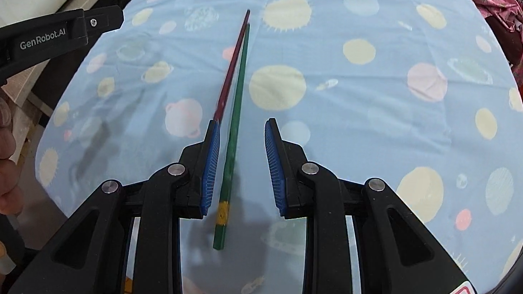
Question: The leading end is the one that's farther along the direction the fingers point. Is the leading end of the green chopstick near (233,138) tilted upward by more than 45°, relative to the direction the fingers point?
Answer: No

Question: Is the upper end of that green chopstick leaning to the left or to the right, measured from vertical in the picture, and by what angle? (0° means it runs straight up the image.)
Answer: 7° right

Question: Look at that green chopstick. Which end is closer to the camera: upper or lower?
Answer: Lower

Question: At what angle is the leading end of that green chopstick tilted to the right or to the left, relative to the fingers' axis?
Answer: 7° right

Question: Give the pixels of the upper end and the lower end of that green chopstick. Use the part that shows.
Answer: (248,23) and (218,250)

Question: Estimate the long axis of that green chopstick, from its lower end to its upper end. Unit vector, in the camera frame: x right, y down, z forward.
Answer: (0.06, -0.94, 0.34)

